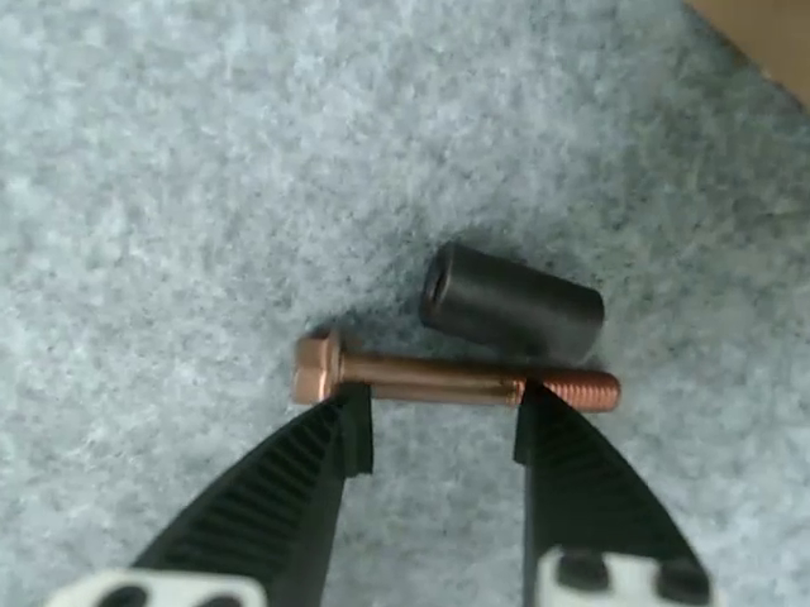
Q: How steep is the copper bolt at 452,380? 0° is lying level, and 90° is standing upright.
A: 4 degrees
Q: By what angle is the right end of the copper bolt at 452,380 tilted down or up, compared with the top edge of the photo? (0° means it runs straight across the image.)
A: 5 degrees down
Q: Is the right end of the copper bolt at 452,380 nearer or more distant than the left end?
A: more distant
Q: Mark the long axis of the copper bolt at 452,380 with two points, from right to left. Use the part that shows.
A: 619,394 and 294,368
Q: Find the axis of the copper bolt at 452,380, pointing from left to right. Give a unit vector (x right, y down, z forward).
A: x=0.98, y=0.10, z=0.17
